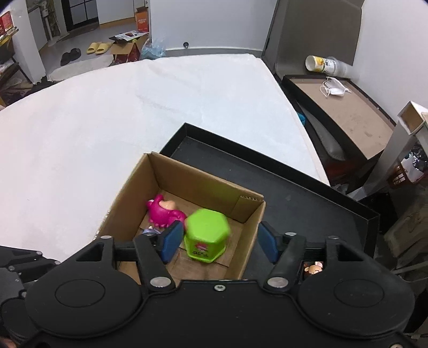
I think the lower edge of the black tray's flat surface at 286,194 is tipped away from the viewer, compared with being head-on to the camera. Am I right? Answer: no
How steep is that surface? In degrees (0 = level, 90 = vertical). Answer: 4°
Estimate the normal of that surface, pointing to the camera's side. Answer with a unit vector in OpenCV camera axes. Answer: x=0.03, y=-0.45, z=-0.89
